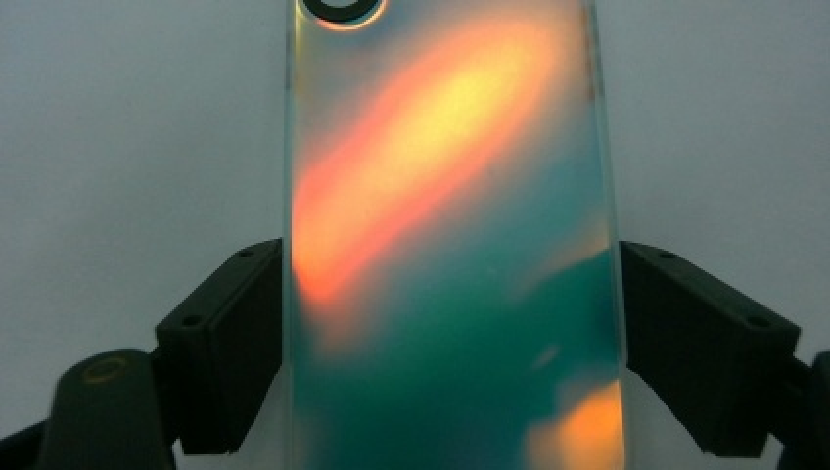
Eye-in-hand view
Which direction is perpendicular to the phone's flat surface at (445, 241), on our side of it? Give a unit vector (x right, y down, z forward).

(0.03, -0.14, -0.99)

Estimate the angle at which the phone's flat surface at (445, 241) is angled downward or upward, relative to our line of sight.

up by 7 deg

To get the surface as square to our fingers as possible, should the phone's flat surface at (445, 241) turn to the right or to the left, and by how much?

turn it left by 2 deg

